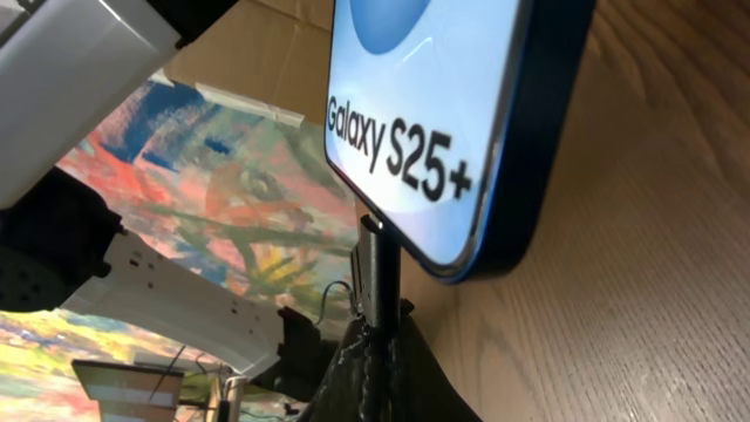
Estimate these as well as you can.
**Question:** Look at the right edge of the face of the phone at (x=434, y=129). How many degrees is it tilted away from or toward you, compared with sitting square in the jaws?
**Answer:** toward me by 66°

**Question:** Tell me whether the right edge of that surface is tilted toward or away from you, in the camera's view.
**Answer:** toward me

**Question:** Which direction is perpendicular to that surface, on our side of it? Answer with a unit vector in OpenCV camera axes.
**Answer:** x=-0.91, y=-0.02, z=-0.41

